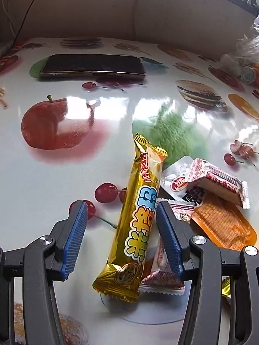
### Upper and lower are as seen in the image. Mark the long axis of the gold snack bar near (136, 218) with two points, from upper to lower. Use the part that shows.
(152, 136) and (115, 299)

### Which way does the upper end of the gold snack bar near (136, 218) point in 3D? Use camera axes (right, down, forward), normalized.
x=0.21, y=-0.83, z=0.52

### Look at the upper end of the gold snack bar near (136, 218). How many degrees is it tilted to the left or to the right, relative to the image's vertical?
to the right by 13 degrees

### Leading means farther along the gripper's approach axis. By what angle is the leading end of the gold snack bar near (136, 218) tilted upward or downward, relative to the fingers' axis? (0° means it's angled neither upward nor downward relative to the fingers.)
upward by 39 degrees

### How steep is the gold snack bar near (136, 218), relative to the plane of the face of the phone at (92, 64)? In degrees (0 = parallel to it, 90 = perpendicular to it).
0 degrees

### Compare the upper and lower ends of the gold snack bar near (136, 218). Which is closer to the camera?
the lower end

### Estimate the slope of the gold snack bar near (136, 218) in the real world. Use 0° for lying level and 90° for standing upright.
1 degree

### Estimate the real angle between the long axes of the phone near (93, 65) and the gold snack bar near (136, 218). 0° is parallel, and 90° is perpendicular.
72 degrees

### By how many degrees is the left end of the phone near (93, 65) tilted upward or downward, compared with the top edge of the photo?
upward by 1 degree

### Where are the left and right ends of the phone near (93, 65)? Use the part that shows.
(40, 67) and (146, 69)

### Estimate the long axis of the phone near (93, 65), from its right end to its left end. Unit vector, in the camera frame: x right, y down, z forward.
x=-0.98, y=0.01, z=-0.19

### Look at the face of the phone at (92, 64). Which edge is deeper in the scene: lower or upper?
the upper edge

